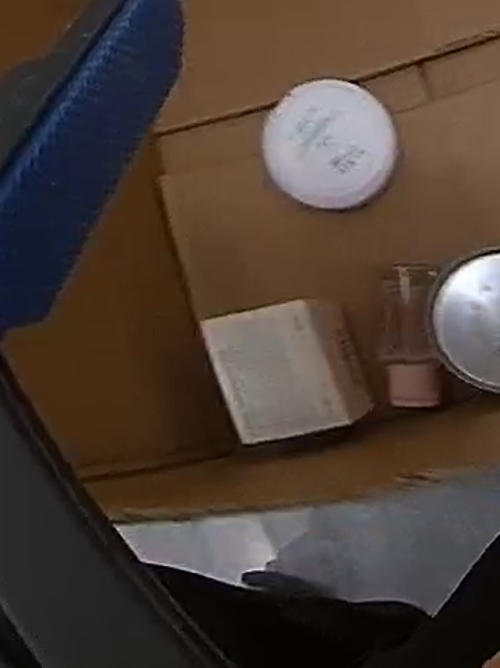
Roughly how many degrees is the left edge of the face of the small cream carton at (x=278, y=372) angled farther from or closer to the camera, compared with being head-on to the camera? 14 degrees farther from the camera
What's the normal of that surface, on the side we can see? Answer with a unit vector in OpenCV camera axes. x=-0.27, y=0.06, z=-0.96
